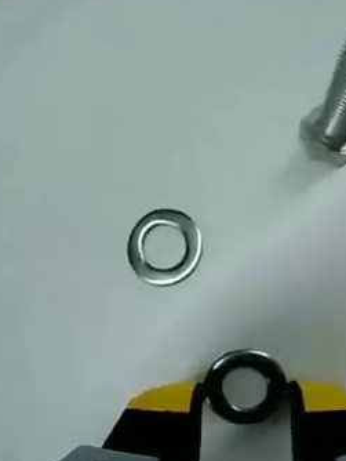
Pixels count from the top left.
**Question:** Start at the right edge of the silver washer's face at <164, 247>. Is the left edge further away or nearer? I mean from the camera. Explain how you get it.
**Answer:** Normal (right, down, forward): (-0.23, -0.24, -0.94)
Result: further away

